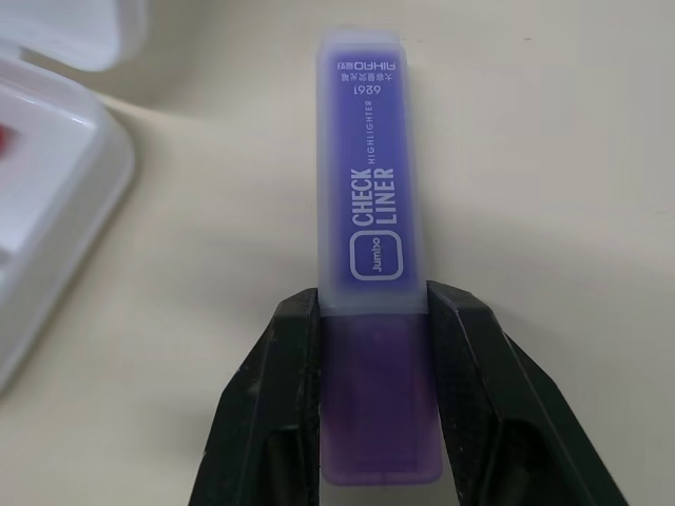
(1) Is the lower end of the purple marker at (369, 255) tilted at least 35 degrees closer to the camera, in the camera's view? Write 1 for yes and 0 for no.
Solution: 0
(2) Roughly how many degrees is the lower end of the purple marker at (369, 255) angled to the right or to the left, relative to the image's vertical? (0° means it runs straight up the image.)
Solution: 3 degrees to the right
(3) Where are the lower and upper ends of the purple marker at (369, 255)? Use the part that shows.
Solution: (381, 484) and (356, 29)
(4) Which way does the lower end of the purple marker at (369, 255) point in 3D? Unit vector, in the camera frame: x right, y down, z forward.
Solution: x=0.03, y=0.97, z=-0.23
